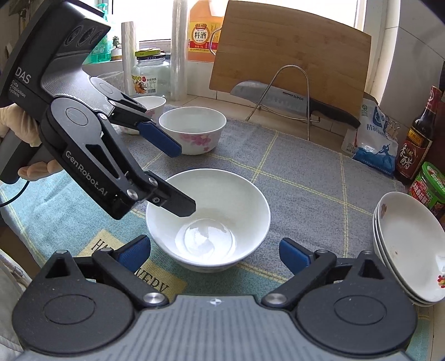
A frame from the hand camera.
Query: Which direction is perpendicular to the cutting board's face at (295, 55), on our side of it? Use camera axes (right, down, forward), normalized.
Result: x=-0.28, y=0.31, z=-0.91
